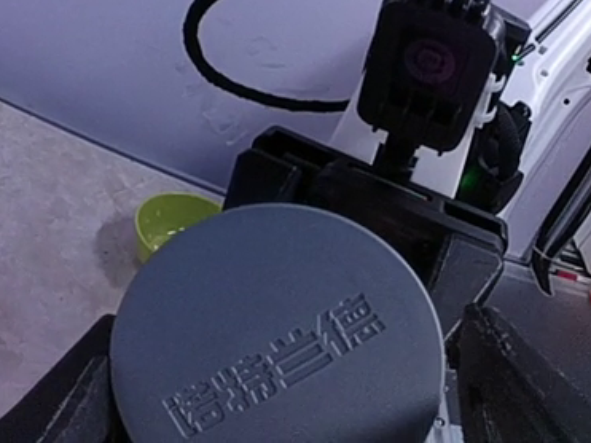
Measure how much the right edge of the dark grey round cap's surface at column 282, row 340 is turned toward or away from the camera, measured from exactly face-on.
6° toward the camera
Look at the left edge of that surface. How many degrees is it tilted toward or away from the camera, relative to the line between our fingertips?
4° away from the camera
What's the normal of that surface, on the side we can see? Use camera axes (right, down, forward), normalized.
x=-0.08, y=-0.17, z=-0.98
